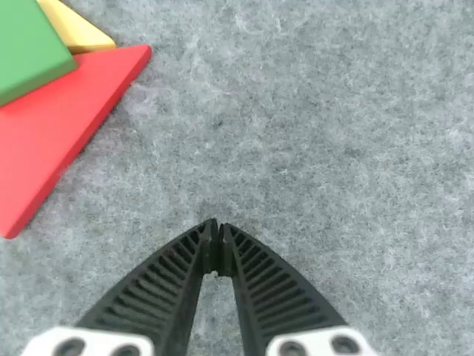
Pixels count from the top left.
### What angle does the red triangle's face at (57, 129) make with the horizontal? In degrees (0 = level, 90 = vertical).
1 deg

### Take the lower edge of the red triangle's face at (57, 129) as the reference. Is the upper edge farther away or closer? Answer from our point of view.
Farther away

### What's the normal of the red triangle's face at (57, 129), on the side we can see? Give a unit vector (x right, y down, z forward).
[0.14, -0.16, -0.98]

